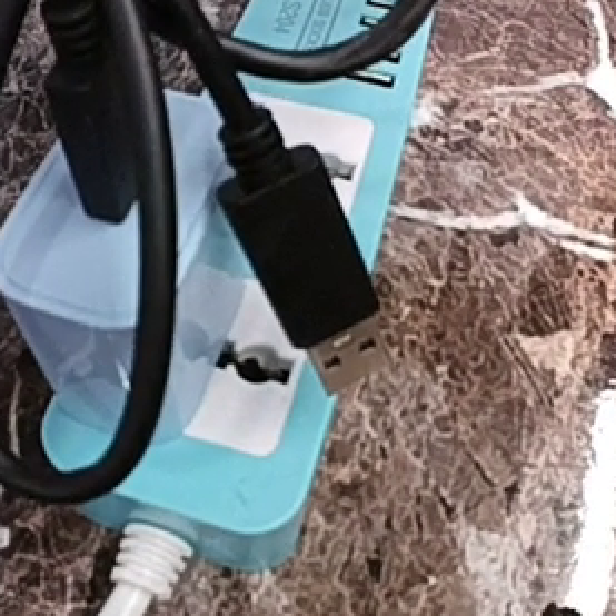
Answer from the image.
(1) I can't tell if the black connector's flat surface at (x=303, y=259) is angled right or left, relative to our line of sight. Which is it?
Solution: Right.
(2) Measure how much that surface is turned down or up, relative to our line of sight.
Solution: Down by 28 degrees.
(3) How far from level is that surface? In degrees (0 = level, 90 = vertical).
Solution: 63 degrees.
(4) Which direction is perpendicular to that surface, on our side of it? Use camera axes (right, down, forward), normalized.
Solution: (0.34, 0.49, -0.80)
